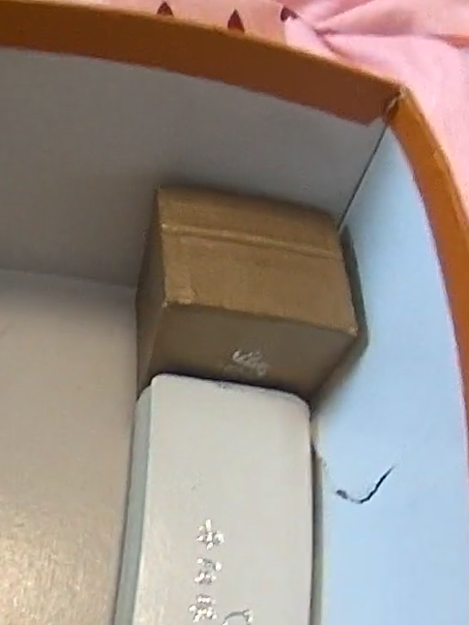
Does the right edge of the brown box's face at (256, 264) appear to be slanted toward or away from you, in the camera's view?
Away.
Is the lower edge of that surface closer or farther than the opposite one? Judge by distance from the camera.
Closer.
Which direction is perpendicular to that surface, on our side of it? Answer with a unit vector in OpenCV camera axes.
(0.26, -0.53, -0.81)
